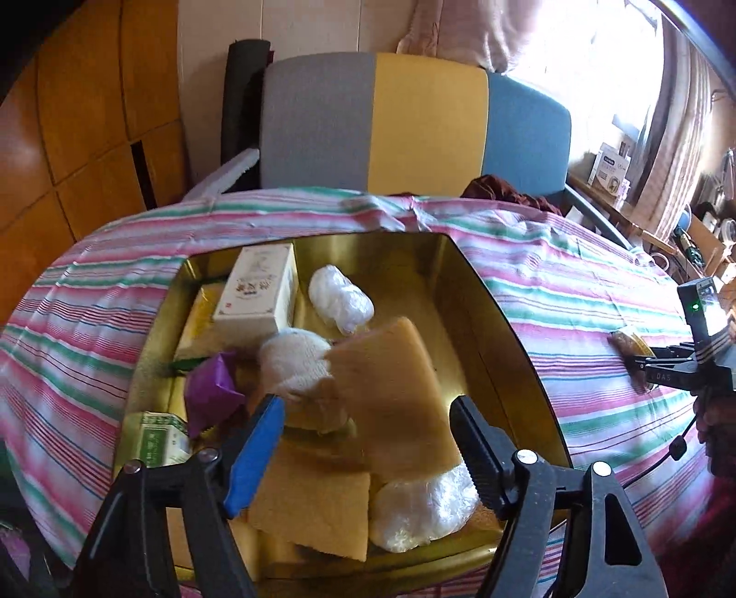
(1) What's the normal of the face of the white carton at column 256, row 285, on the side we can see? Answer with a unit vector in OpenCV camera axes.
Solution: [0.03, -0.72, -0.69]
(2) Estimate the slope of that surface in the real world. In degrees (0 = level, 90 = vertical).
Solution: 2 degrees
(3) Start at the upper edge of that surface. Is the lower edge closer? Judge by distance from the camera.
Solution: yes
